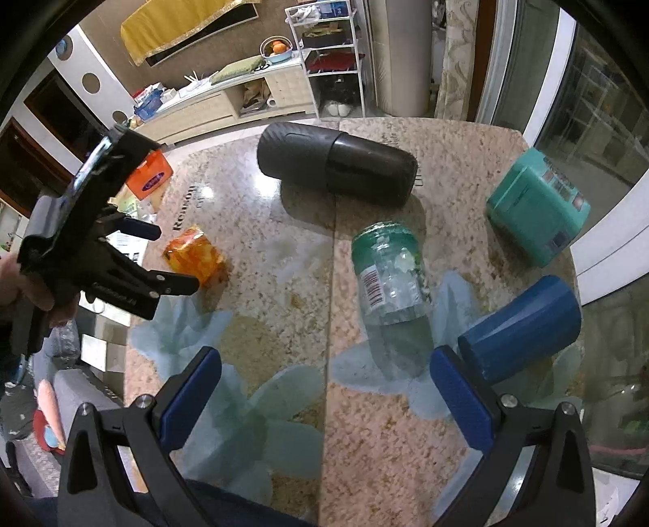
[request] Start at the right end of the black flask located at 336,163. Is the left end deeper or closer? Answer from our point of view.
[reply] Deeper.
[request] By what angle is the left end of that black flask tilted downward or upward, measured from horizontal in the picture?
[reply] 16 degrees upward.
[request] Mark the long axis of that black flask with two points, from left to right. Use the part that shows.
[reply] 257,145 and 413,188
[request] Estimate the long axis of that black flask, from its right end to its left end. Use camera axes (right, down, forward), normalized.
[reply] [-0.91, -0.36, 0.20]
